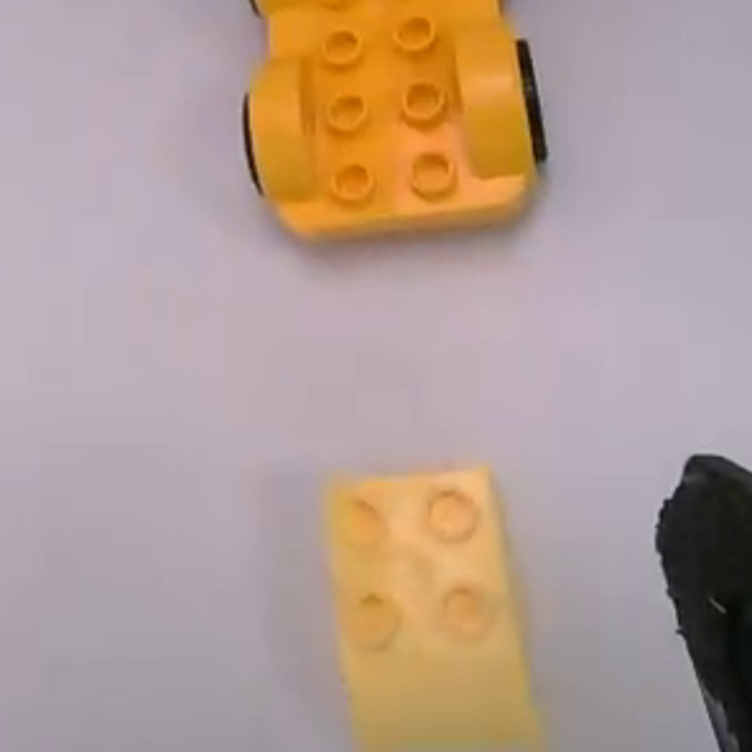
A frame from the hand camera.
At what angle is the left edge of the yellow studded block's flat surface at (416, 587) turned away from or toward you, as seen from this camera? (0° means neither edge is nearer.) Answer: 6° away from me
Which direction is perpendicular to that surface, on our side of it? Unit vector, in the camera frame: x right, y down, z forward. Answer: [-0.14, -0.16, -0.98]
